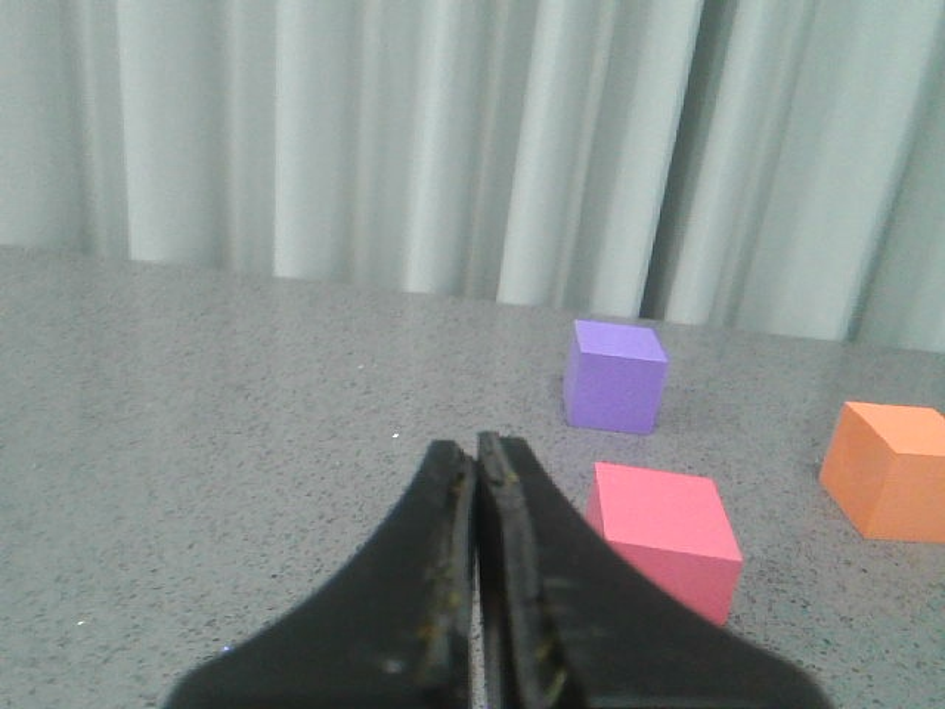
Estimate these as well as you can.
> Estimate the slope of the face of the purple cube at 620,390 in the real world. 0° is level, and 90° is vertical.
89 degrees.
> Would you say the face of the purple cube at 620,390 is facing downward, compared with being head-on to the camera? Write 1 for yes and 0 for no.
1
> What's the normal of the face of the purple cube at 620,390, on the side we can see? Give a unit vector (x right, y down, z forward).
x=-0.04, y=0.44, z=-0.90
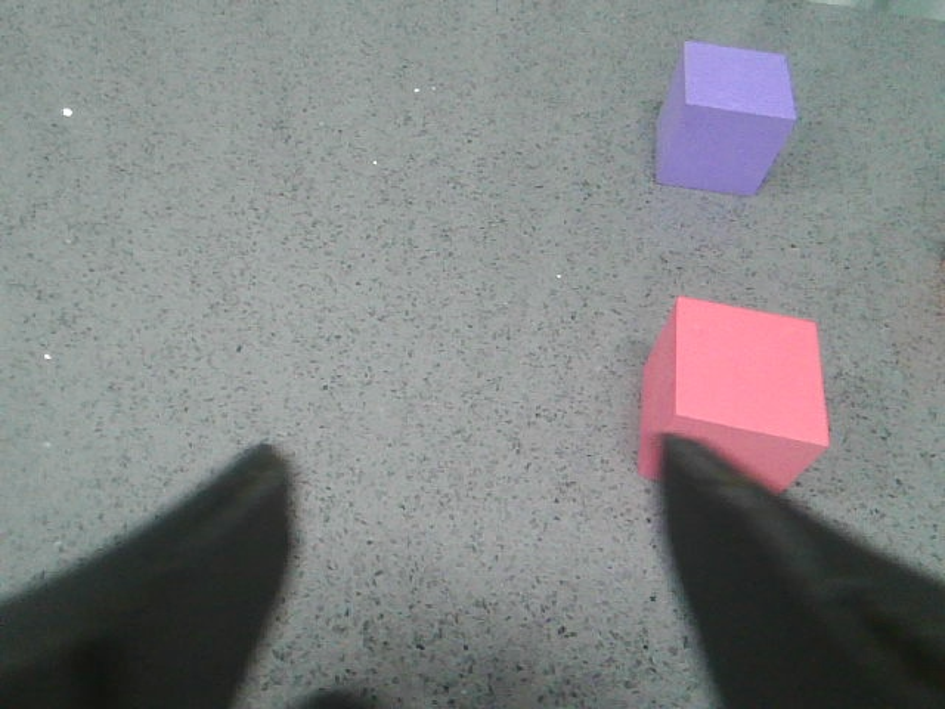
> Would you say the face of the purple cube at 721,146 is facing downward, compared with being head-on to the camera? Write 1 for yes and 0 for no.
1
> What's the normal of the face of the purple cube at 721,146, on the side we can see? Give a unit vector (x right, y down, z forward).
x=-0.15, y=0.82, z=-0.56
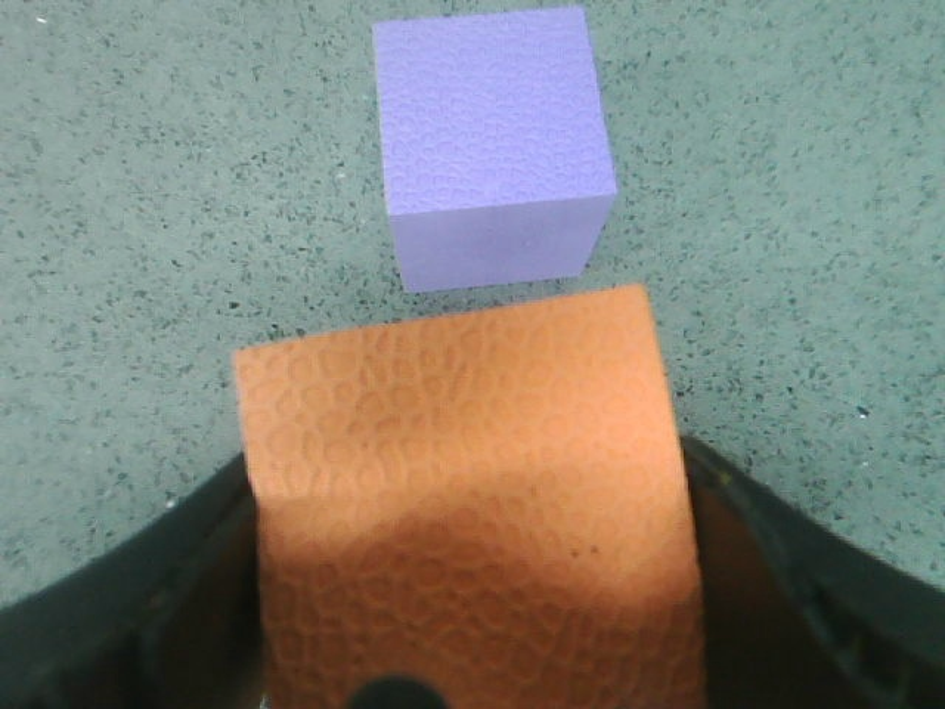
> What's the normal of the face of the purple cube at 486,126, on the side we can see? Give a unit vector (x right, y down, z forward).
x=0.01, y=-0.28, z=-0.96
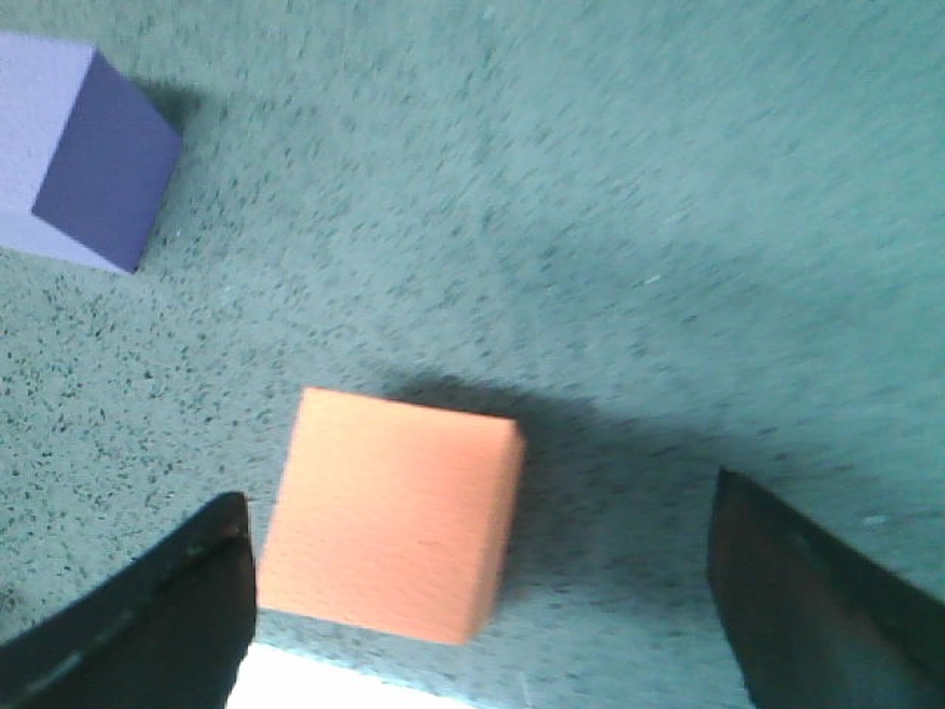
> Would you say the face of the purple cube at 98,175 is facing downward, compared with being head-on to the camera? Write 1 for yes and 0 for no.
1
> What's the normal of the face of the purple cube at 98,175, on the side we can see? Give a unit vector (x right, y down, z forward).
x=0.96, y=0.24, z=-0.12
